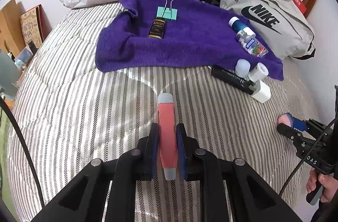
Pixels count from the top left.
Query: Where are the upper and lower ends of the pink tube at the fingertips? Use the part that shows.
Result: [164, 92] and [171, 180]
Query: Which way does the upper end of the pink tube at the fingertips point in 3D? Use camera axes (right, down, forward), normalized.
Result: x=-0.07, y=-0.94, z=0.33
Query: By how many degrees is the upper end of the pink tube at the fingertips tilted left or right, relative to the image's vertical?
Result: left by 4 degrees
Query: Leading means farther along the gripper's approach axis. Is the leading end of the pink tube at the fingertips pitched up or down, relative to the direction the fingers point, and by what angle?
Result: up by 48 degrees
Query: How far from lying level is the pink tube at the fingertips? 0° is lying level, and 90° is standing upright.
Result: 2 degrees
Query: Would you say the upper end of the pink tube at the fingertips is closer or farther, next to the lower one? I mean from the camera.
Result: farther
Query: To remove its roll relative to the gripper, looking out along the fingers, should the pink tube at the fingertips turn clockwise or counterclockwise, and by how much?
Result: turn it clockwise by 5 degrees
